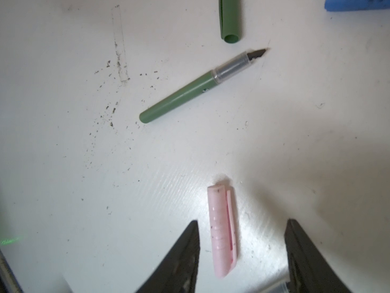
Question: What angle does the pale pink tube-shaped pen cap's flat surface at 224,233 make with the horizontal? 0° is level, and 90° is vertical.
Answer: 19 degrees

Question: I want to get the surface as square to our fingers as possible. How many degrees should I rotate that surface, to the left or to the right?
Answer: 0 degrees

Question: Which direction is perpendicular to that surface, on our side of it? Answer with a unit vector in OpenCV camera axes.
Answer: x=-0.25, y=-0.01, z=-0.97

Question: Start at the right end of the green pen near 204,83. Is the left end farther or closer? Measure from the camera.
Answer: farther

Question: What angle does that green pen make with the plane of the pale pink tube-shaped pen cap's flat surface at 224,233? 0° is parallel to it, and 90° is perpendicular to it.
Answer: 17 degrees

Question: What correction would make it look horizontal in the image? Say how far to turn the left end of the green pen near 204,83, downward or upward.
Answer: turn it up by 30 degrees

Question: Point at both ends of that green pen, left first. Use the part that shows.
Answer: 140,120 and 266,48

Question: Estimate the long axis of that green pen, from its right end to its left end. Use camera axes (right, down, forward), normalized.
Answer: x=-0.79, y=0.35, z=0.50

